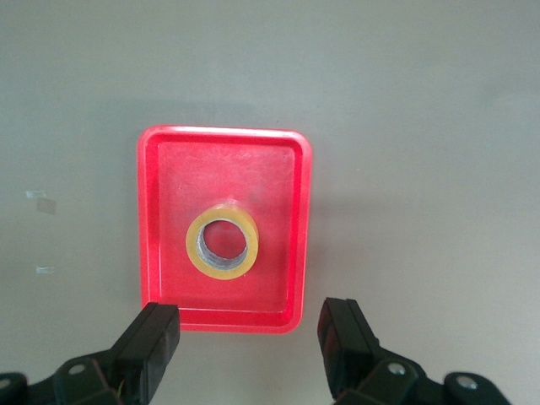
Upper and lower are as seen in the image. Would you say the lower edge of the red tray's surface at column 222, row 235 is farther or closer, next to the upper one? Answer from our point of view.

farther

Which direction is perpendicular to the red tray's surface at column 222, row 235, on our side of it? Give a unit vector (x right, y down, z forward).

(0.00, 0.17, -0.98)

